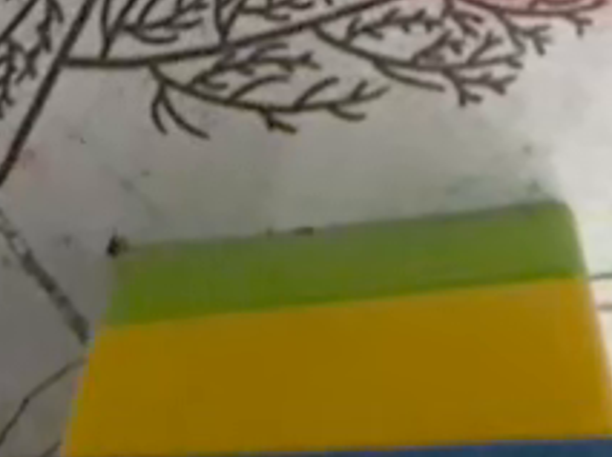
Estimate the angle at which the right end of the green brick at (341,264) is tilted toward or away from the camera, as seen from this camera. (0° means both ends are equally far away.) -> 1 degree away
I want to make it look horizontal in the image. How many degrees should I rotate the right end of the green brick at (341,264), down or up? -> turn it 6 degrees down
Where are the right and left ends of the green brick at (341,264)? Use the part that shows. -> (577,237) and (105,291)
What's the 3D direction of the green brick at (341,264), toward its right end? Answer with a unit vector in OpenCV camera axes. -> x=0.99, y=-0.10, z=0.00
